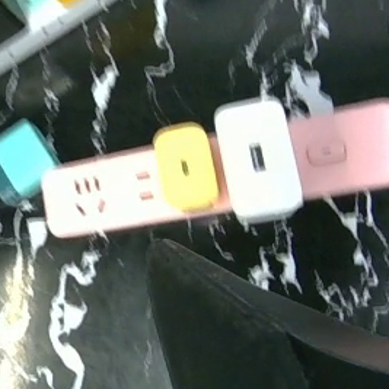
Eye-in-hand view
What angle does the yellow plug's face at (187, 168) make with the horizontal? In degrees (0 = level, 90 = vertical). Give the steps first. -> Normal (right, down, forward): x=-0.12, y=-0.08, z=-0.99
Up: x=-0.09, y=-0.10, z=-0.99
Result: 3 degrees.
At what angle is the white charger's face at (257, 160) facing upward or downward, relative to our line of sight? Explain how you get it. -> Normal (right, down, forward): x=-0.06, y=-0.12, z=-0.99
Result: Up by 10 degrees.
